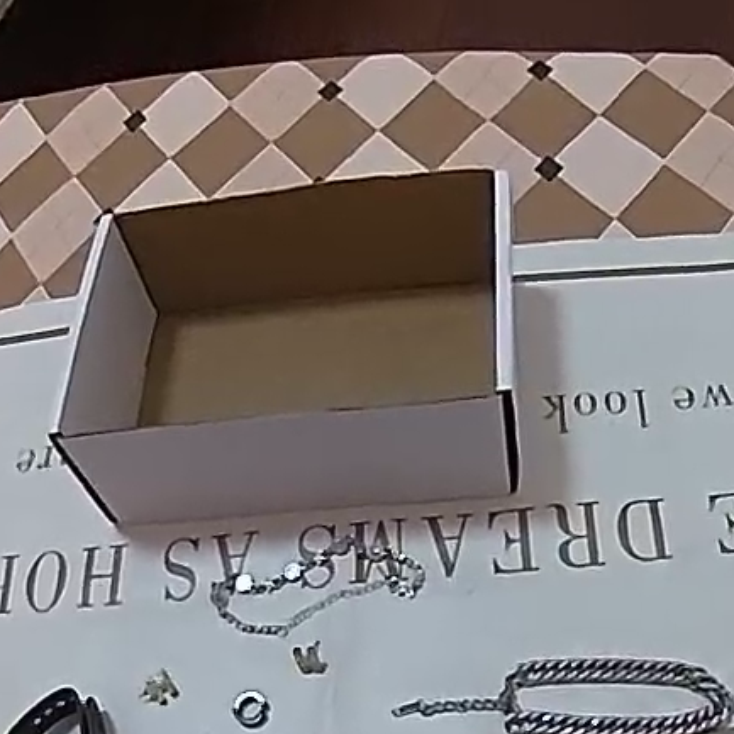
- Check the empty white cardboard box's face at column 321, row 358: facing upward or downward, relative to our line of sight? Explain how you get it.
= Normal (right, down, forward): x=-0.17, y=-0.59, z=-0.79
Result: Up.
